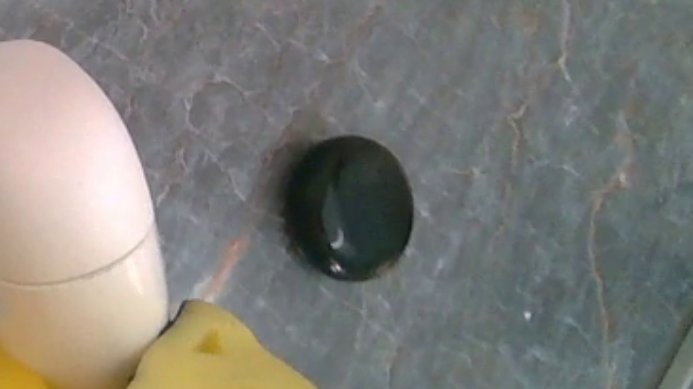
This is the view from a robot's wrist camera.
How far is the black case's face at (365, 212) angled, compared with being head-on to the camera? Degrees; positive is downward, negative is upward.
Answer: 2
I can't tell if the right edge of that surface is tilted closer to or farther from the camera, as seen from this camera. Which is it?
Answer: Farther.
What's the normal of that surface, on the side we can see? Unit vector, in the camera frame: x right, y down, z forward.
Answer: (0.70, 0.01, -0.71)
